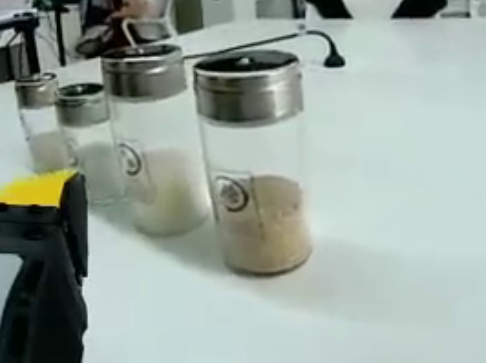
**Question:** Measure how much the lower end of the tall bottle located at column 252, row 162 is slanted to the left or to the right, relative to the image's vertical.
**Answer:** 7 degrees right

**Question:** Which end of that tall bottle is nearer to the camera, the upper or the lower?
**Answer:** Upper

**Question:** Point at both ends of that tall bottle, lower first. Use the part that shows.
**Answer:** column 268, row 275 and column 241, row 46

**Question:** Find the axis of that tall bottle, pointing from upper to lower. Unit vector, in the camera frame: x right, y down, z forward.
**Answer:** (0.10, 0.85, 0.52)

